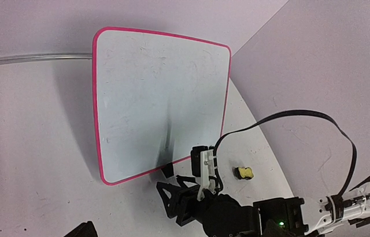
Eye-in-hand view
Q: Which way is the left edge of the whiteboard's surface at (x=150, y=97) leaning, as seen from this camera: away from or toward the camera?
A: toward the camera
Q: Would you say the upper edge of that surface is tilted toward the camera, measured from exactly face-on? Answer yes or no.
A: yes
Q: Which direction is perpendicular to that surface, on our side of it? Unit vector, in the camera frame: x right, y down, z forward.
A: (0.71, 0.29, -0.64)
